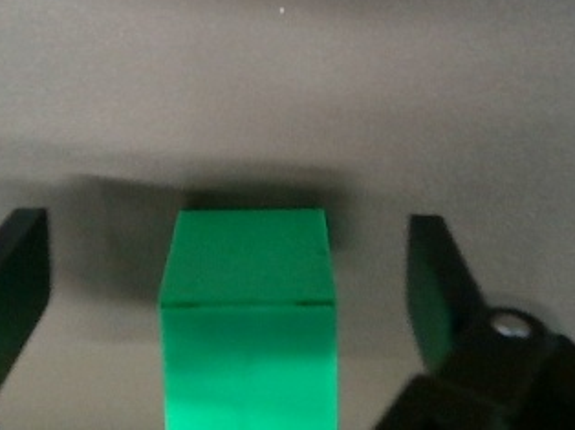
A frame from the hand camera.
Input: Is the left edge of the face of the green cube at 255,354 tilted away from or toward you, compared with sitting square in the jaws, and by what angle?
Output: Away by 1°.
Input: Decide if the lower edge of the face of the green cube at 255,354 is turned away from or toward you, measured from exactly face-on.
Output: Away.
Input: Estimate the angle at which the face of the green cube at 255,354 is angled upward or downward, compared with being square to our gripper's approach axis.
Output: Down by 4°.
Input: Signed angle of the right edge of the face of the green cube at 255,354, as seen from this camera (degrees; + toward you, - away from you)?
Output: 2
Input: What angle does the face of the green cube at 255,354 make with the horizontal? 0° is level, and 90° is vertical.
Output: 2°.
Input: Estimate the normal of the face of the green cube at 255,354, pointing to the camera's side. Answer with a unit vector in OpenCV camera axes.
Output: [0.01, 0.44, -0.90]
